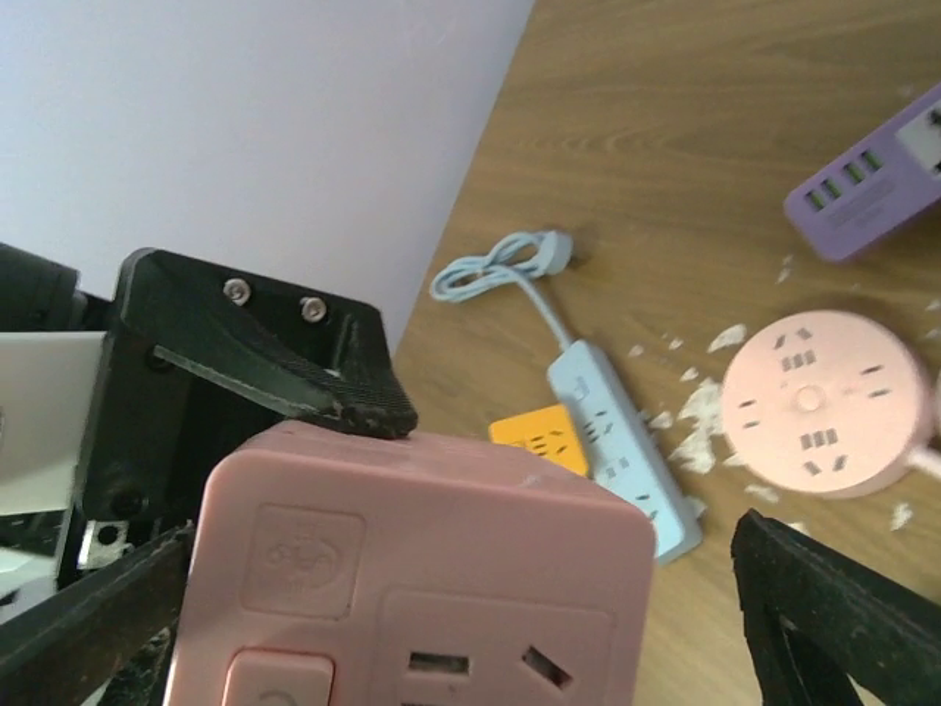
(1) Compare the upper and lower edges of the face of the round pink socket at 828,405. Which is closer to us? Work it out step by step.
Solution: Normal (right, down, forward): x=-0.76, y=-0.25, z=-0.60
Result: The lower edge
